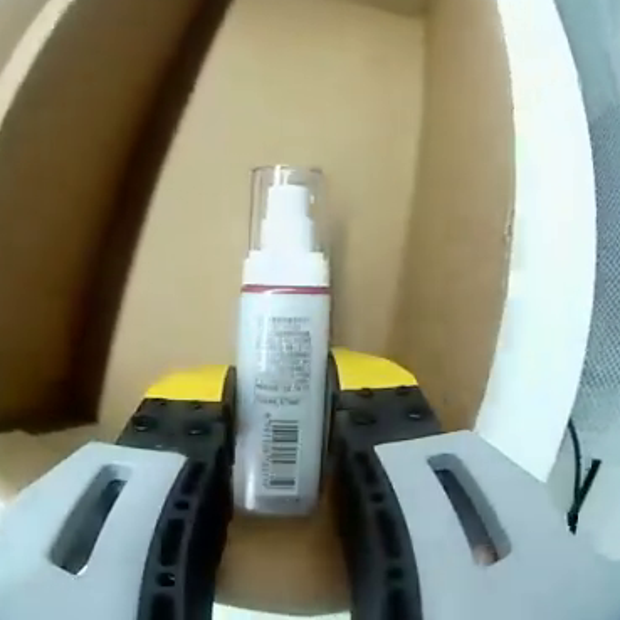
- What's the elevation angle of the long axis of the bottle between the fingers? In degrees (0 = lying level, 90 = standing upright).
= 6°
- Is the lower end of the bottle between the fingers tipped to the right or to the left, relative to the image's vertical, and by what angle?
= 1° left
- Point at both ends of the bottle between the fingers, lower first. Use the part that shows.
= (276,514) and (284,167)
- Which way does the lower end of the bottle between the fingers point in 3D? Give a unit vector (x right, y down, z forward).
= [0.00, 1.00, -0.06]
